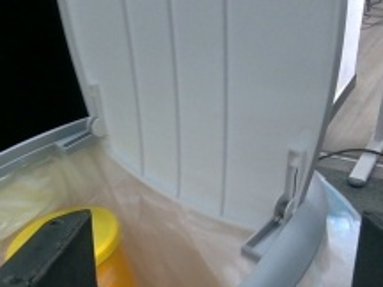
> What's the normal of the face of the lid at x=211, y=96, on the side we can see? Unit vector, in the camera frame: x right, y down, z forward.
(-0.69, 0.32, -0.65)
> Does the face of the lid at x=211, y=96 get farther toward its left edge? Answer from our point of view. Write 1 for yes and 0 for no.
1
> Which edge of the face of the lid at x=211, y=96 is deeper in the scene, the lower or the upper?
Lower
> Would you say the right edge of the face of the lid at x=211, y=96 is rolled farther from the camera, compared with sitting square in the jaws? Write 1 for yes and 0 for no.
0
